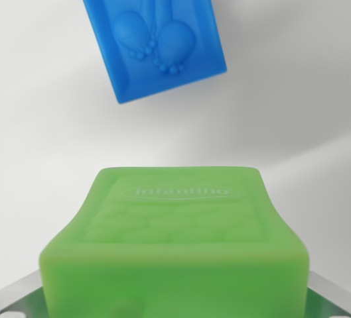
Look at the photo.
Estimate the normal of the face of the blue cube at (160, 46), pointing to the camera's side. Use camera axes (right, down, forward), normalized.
x=-0.02, y=0.29, z=-0.96
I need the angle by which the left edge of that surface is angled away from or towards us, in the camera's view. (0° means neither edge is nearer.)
away from us by 3 degrees
